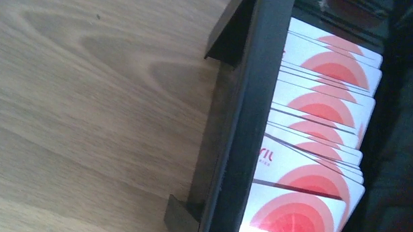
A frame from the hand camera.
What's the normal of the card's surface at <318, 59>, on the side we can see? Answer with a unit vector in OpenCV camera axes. (0.25, -0.18, -0.95)
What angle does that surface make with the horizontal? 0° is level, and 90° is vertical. 0 degrees
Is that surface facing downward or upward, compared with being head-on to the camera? Upward
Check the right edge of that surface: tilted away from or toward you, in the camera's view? Away from me
